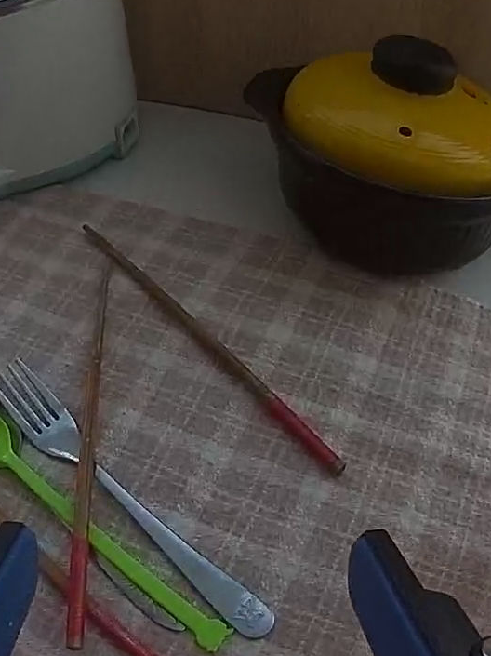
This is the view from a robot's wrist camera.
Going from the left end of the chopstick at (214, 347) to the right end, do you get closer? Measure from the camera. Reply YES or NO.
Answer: YES
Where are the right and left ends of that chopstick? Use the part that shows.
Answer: (342, 471) and (84, 225)
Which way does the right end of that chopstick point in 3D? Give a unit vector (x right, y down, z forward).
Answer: [0.67, 0.59, -0.45]
